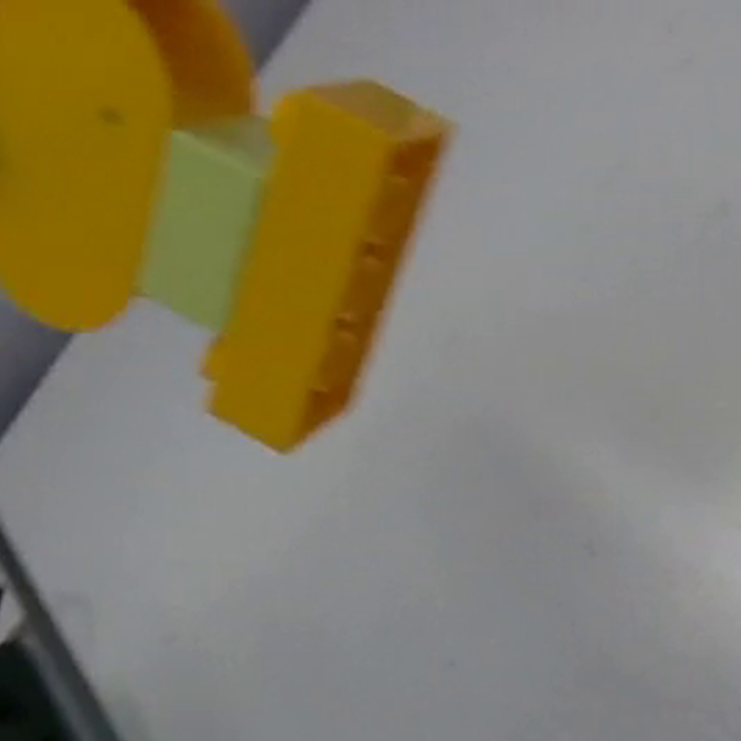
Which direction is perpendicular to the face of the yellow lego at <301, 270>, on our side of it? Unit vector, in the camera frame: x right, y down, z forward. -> (-0.35, 0.26, -0.90)
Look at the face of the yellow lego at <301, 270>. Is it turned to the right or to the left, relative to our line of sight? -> Left
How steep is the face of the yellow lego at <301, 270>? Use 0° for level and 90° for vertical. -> 47°
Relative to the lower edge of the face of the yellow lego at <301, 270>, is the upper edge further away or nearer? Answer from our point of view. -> Nearer
